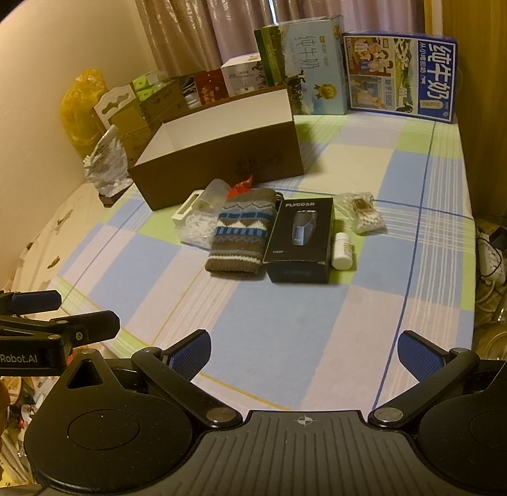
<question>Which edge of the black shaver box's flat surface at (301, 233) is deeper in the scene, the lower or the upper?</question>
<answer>Upper</answer>
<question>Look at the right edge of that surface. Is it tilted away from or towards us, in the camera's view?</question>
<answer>Towards</answer>
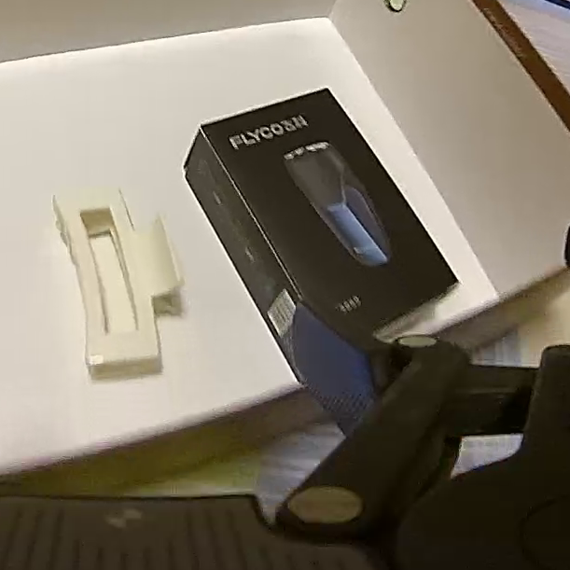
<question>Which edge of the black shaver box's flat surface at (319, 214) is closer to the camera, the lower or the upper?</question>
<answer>Lower</answer>
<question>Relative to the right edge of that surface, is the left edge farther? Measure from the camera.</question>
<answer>No</answer>
